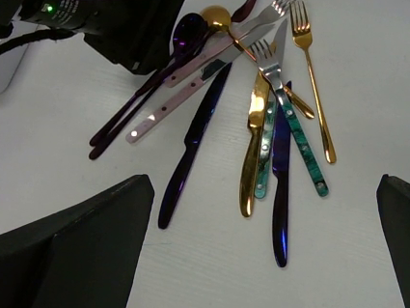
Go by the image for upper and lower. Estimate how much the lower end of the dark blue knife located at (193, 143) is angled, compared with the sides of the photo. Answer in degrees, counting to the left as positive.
22
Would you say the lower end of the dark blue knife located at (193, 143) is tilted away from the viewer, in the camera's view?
no
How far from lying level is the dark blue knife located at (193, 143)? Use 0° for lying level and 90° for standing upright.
0 degrees
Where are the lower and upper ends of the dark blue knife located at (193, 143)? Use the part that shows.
(158, 227) and (226, 62)
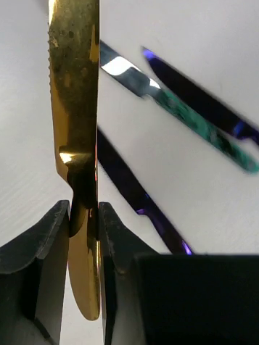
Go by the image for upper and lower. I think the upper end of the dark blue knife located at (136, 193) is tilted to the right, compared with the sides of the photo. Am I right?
no
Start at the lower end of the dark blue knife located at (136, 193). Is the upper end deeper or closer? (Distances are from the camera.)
closer
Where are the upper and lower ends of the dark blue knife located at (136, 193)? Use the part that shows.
(90, 134) and (186, 257)
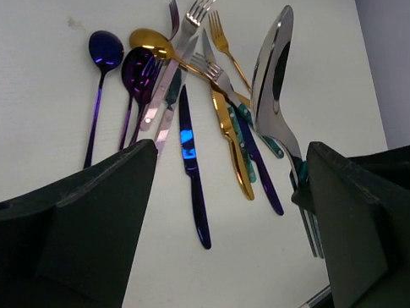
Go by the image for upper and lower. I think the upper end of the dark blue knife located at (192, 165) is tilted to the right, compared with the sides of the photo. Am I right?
no
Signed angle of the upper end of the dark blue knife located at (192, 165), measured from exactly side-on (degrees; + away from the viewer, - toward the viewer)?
-3
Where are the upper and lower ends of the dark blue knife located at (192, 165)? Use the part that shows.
(179, 85) and (205, 249)
